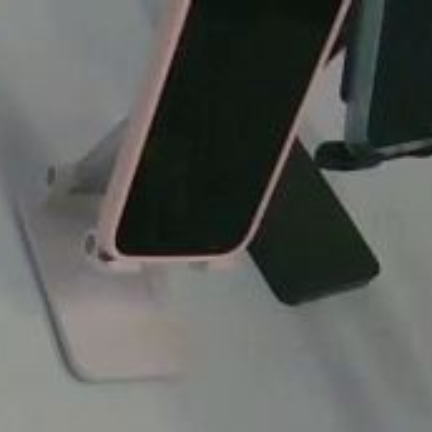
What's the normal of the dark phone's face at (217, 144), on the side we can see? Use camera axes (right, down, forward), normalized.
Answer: x=0.56, y=0.40, z=-0.73
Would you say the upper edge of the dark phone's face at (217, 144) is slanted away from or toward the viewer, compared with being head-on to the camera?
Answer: toward the viewer
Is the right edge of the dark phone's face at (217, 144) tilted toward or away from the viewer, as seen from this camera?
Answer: away from the viewer
